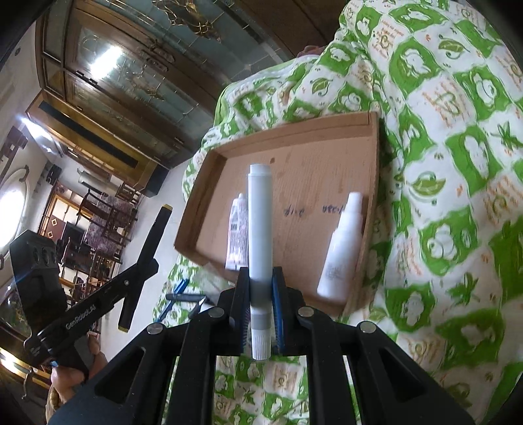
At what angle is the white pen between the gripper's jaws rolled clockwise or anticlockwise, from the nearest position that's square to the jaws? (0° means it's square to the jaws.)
Anticlockwise by 1 degree.
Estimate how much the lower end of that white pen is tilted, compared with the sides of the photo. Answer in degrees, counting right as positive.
0
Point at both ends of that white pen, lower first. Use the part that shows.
(261, 360) and (259, 163)
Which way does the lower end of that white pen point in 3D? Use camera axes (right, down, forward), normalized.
(0.01, 1.00, 0.05)
